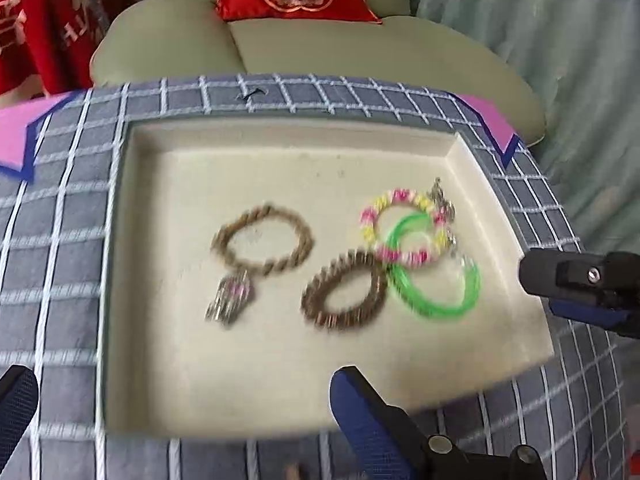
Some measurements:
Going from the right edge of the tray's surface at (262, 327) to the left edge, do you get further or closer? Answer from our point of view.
Closer
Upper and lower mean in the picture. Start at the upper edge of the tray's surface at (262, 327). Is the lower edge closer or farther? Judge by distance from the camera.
Closer
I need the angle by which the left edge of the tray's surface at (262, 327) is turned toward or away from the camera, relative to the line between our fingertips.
4 degrees away
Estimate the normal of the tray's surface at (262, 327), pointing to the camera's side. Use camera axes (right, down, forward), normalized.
(0.26, -0.56, -0.79)
